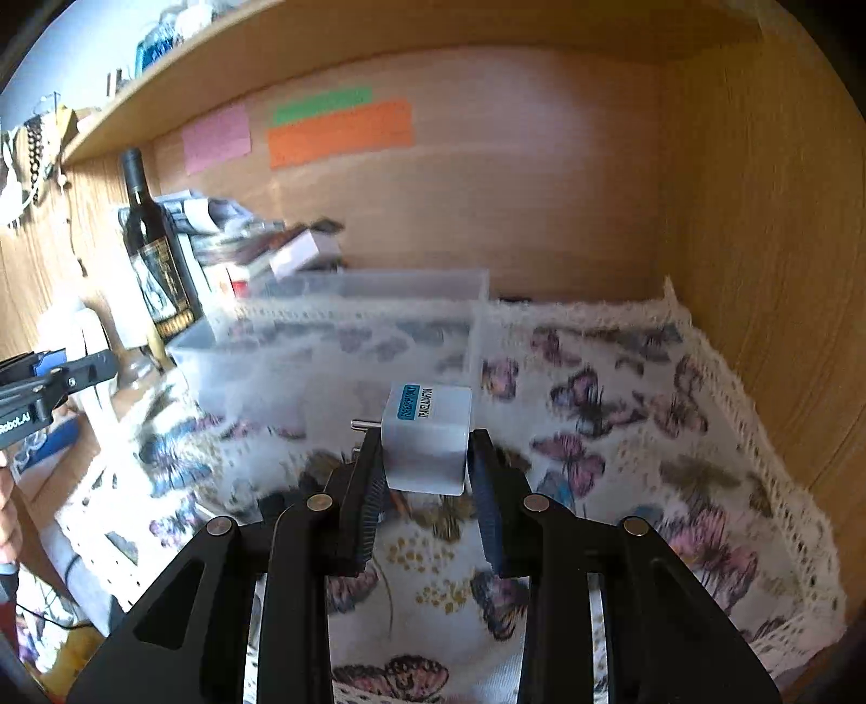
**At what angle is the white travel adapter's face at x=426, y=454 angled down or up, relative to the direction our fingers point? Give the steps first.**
Normal (right, down, forward): x=-0.08, y=0.37, z=-0.92
Fingers: x=-0.02, y=-0.23, z=0.97
Result: 9° down.

